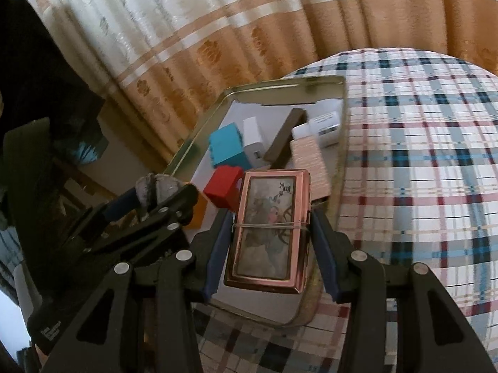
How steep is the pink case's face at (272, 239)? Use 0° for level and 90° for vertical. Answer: 16 deg
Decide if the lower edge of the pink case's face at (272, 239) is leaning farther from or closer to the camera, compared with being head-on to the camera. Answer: closer
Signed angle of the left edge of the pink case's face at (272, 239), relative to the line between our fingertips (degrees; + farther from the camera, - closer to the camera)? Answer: 7
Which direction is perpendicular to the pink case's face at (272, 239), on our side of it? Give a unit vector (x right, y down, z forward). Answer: x=-0.19, y=-0.50, z=-0.85
